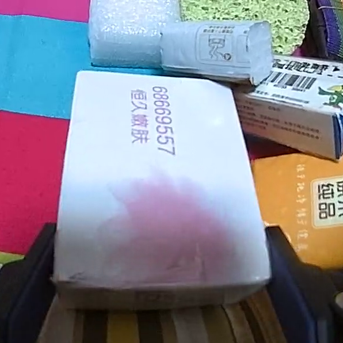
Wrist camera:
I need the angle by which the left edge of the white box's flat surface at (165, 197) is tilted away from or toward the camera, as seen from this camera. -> 10° toward
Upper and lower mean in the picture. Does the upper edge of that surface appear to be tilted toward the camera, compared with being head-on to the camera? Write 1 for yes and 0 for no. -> 0
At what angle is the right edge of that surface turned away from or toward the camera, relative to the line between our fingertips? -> 8° away
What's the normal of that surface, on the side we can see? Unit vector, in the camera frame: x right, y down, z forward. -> x=0.17, y=-0.59, z=-0.79
